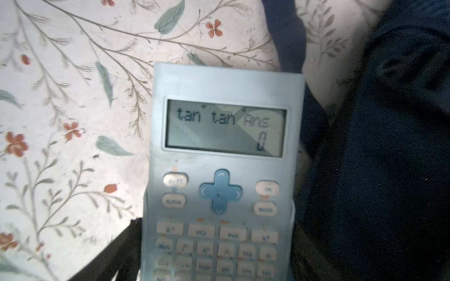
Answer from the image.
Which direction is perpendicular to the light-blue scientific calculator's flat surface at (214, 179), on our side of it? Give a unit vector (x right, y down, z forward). [0.06, 0.03, -1.00]
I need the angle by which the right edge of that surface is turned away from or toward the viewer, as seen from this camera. 0 degrees
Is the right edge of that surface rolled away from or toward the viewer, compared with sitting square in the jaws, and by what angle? 0 degrees
